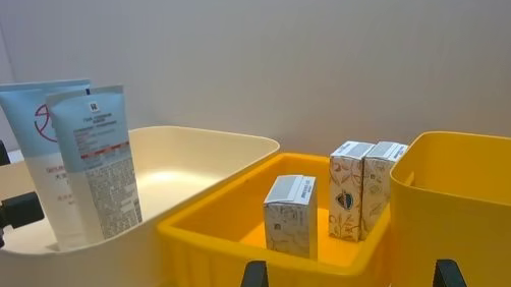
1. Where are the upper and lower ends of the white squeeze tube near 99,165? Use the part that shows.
80,89 and 118,237
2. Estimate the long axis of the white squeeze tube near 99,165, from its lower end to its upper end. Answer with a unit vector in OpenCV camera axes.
x=-0.13, y=-0.98, z=-0.15
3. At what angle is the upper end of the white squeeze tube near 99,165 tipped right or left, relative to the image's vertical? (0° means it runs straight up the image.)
14° left.
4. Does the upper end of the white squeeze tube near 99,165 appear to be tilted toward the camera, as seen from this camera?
Yes.
